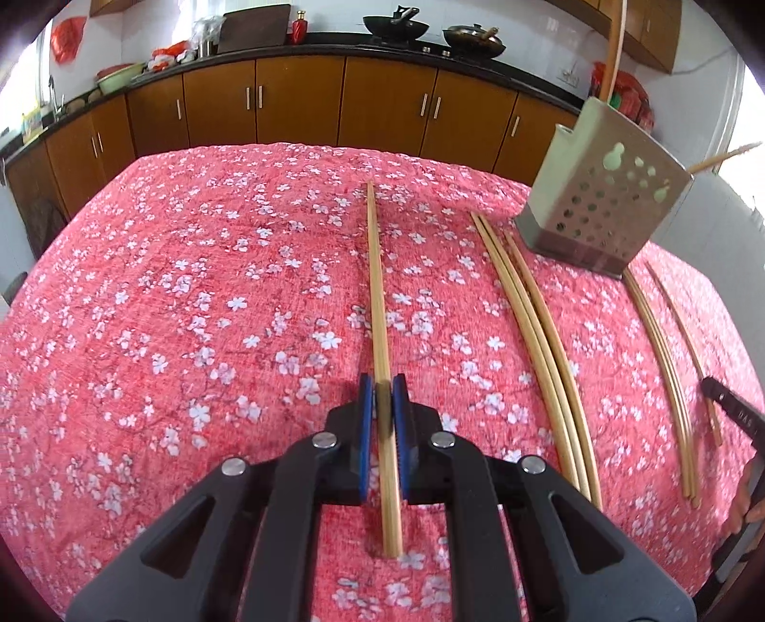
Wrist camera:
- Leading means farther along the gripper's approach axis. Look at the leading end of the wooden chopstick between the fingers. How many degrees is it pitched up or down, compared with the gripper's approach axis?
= up by 36 degrees
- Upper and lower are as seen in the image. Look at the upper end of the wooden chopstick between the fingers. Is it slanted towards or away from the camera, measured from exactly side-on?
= away from the camera
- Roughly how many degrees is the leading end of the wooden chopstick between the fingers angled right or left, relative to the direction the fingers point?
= left by 4 degrees
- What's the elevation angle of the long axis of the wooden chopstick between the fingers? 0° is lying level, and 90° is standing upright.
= 1 degree
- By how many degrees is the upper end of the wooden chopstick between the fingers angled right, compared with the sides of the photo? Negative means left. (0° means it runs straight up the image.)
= -4
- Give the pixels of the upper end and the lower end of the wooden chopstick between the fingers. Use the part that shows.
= column 369, row 180 and column 395, row 557
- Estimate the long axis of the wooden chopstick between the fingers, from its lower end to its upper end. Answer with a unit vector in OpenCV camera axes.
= (-0.06, -0.78, 0.63)
